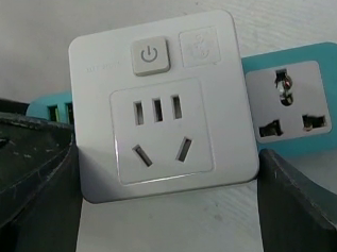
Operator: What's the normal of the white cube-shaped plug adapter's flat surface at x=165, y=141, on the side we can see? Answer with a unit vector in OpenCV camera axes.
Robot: [-0.14, -0.18, -0.97]
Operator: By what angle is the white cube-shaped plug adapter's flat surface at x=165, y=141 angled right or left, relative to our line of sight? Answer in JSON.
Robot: {"direction": "left", "degrees": 8}
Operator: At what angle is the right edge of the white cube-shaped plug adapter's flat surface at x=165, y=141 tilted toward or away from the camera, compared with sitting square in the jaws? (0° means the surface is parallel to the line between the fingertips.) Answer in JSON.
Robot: {"direction": "toward", "degrees": 7}
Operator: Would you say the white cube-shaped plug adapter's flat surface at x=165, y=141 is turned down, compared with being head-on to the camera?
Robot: No
